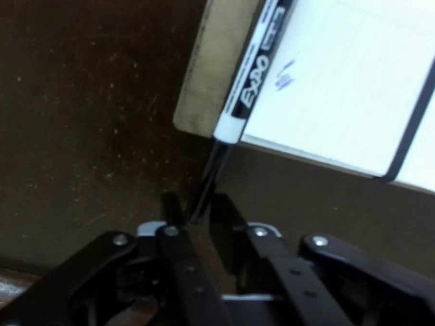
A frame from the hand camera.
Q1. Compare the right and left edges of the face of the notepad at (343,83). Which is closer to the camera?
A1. left

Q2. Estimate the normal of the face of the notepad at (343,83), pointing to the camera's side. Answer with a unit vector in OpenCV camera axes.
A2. (0.24, 0.29, -0.93)

